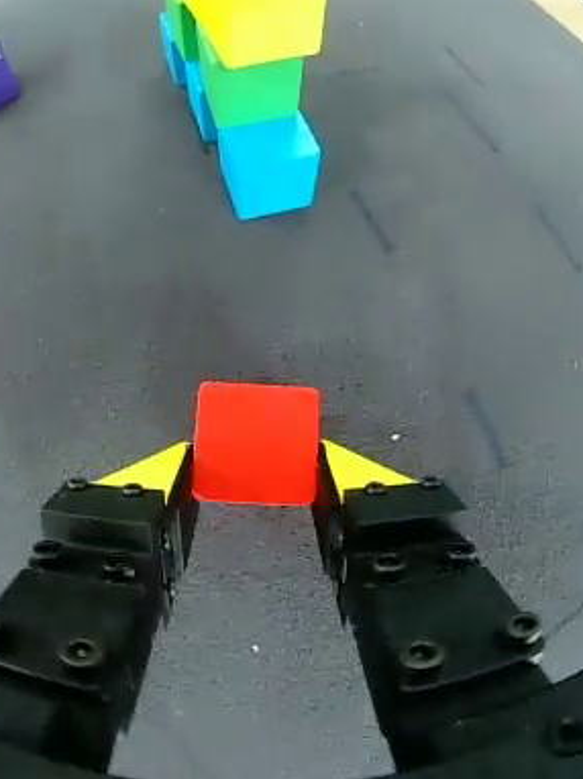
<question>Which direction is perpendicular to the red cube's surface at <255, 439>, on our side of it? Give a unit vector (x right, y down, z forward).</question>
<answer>(0.07, -0.23, -0.97)</answer>
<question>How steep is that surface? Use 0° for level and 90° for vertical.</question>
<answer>2°</answer>
